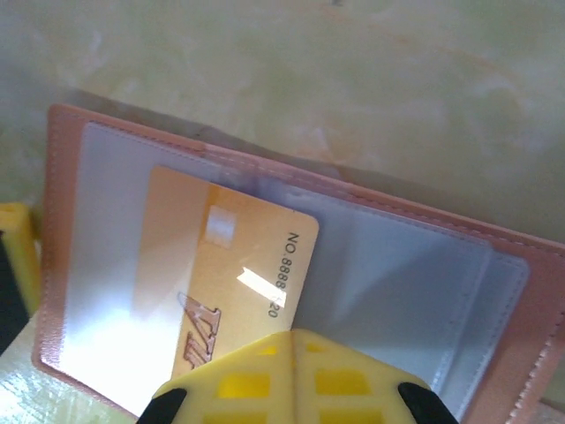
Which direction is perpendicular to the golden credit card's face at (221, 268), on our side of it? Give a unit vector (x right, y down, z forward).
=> [-0.29, 0.12, -0.95]
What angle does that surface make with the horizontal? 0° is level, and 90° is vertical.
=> 2 degrees.
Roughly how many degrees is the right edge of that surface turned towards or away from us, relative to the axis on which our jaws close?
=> 16 degrees towards us.
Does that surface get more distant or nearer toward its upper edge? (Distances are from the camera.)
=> Nearer.
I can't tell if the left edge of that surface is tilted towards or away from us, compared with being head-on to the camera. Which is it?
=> Away from us.
